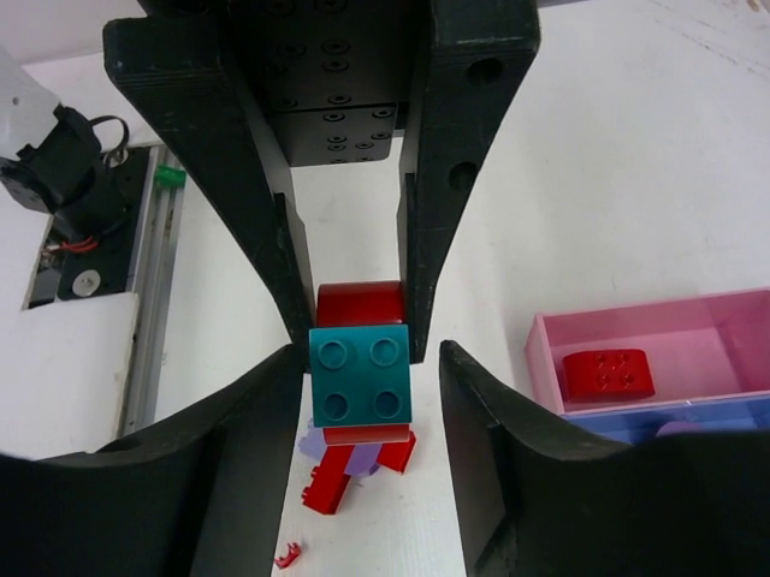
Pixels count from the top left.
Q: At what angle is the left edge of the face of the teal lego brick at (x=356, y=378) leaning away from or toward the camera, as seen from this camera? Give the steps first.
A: Normal (right, down, forward): [0.00, -0.08, -1.00]
Result: 3 deg away
